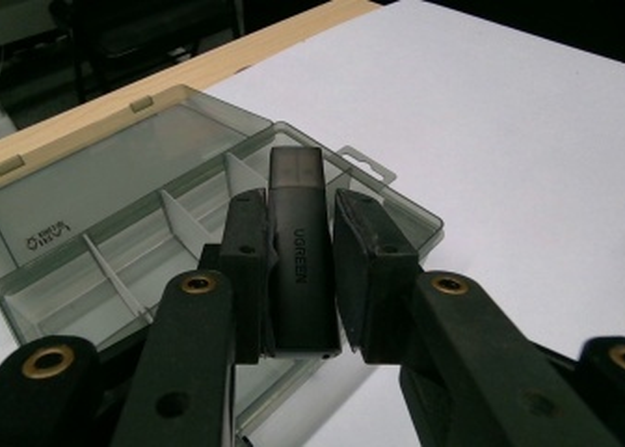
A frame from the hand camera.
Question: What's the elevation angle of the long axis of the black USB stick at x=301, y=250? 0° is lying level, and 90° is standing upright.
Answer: 11°

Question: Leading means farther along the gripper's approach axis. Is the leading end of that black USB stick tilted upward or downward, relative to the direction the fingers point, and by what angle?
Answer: 43° up

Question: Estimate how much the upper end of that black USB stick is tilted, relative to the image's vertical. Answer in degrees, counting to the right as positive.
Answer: -4

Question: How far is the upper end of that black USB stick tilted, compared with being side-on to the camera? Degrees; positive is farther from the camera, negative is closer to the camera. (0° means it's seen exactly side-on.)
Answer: 27

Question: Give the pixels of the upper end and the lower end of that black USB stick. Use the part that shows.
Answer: x=295, y=146 and x=308, y=357

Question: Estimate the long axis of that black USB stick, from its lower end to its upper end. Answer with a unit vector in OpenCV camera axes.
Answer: (-0.07, -0.87, 0.48)

